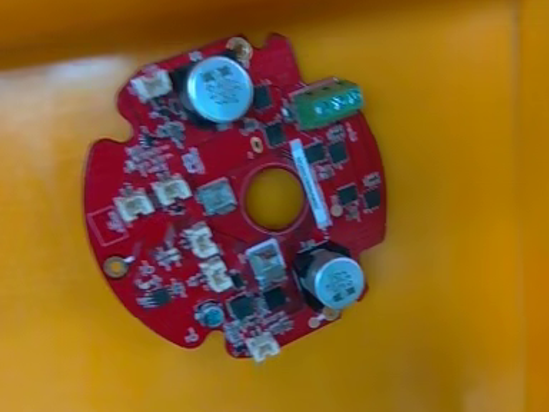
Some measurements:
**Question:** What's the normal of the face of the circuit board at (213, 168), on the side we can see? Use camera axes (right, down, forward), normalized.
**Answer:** (0.30, 0.12, -0.95)

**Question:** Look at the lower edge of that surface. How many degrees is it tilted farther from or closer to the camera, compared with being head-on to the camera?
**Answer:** farther from the camera by 3 degrees

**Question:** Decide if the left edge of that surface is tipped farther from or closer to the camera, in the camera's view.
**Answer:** closer to the camera

